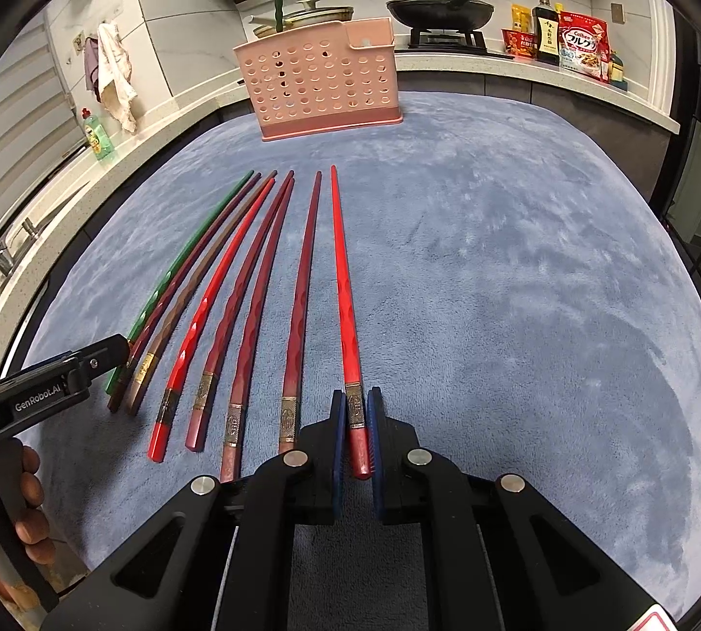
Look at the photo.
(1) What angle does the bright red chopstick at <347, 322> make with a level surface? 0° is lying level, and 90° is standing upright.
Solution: 1 degree
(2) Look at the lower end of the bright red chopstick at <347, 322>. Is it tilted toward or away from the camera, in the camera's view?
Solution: toward
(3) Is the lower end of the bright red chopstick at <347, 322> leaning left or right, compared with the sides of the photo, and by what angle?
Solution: 5 degrees right
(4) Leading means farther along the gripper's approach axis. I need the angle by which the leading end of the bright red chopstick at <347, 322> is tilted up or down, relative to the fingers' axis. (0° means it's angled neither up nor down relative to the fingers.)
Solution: 40 degrees up
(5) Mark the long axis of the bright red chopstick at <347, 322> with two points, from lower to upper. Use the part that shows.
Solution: <363, 479> and <333, 165>
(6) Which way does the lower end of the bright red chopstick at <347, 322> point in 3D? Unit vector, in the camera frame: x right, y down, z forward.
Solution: [0.08, 0.80, -0.60]
